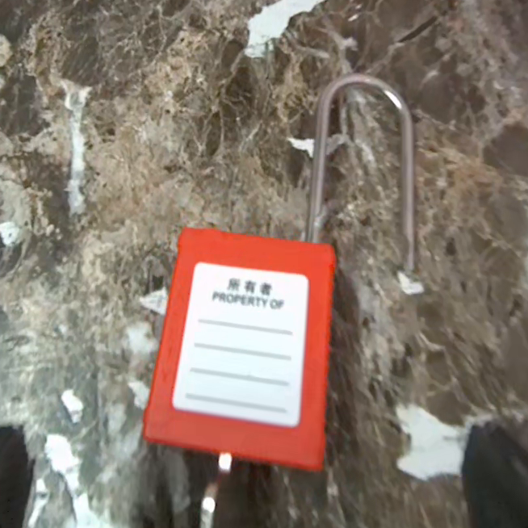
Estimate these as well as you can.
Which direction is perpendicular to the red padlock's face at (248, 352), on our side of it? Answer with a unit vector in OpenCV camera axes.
[-0.02, -0.31, -0.95]

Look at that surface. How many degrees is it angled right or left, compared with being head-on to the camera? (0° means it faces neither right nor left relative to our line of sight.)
2° left

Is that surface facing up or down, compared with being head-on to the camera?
up

